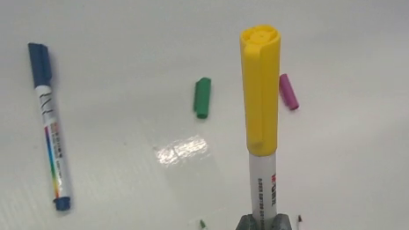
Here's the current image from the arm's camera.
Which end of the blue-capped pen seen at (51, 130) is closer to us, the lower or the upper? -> the lower end
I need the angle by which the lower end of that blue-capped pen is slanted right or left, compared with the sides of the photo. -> 10° right
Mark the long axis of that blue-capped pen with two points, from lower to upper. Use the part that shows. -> (65, 210) and (35, 43)
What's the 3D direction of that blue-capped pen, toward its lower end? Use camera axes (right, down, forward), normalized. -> [0.25, 0.86, -0.44]
